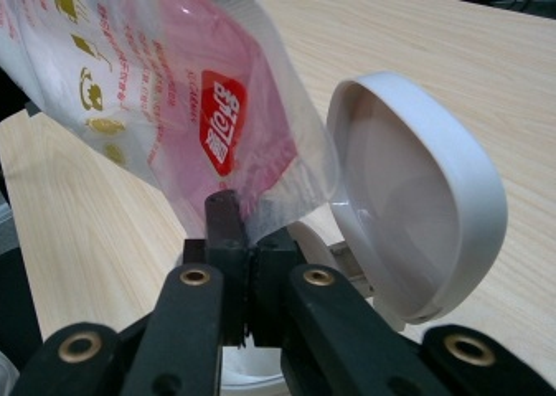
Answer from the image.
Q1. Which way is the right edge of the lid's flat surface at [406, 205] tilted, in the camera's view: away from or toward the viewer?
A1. toward the viewer

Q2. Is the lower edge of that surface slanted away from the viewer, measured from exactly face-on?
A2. yes

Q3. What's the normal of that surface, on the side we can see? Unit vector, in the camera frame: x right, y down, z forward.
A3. x=-0.96, y=0.17, z=-0.21

